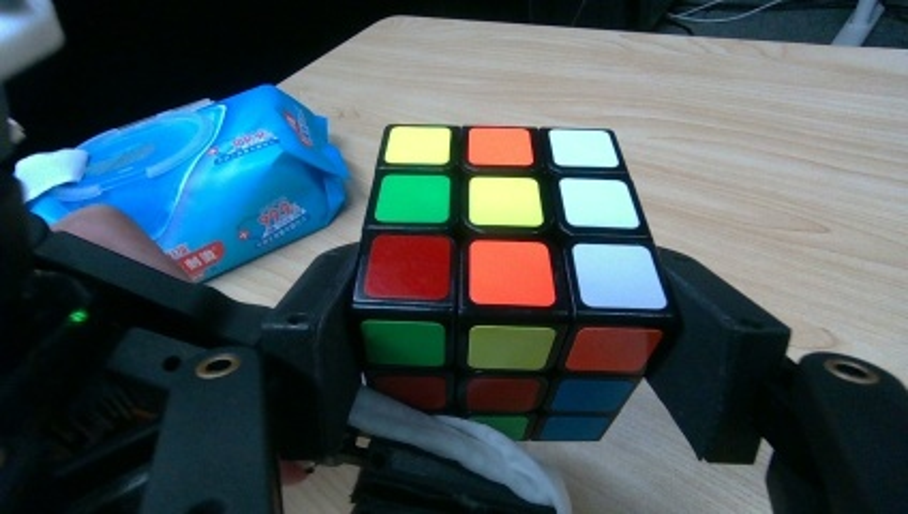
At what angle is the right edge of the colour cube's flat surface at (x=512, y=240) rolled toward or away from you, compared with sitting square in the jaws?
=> 0°
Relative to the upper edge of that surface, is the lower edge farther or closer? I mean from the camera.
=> closer
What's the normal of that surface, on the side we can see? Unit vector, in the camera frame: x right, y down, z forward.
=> [0.01, -0.64, -0.77]
